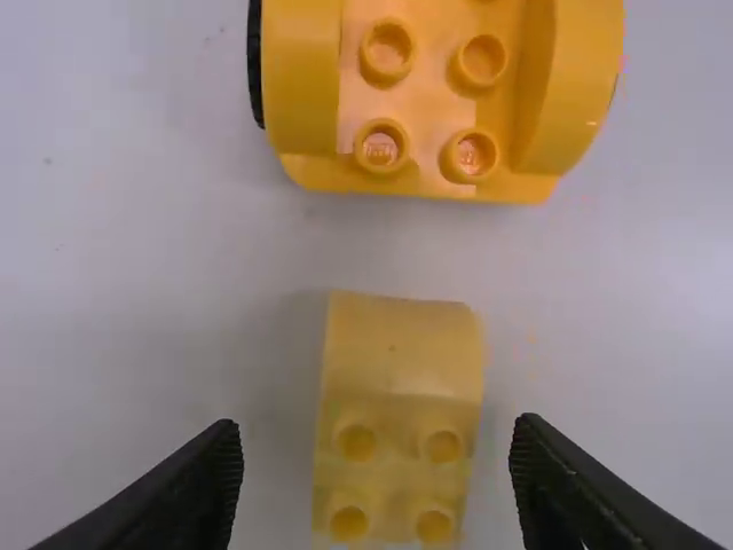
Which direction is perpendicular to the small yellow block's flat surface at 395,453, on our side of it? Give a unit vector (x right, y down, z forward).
[0.04, 0.09, -1.00]
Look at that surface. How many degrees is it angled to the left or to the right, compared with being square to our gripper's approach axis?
4° right
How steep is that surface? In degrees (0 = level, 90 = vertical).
4°
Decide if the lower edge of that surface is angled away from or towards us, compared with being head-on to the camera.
away
